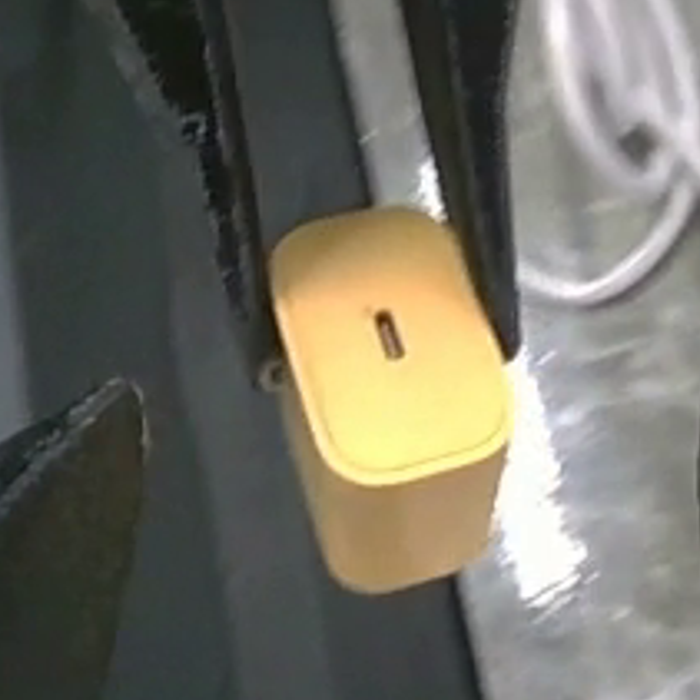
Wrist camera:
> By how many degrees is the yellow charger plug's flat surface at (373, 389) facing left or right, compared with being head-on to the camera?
0°
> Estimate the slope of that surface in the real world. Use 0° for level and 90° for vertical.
24°
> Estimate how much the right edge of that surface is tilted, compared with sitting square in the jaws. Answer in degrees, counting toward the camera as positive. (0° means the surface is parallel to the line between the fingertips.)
-4
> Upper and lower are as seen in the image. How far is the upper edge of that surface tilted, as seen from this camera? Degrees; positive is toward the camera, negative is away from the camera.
-27
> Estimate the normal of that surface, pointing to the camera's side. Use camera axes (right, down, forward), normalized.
(-0.02, -0.48, -0.87)
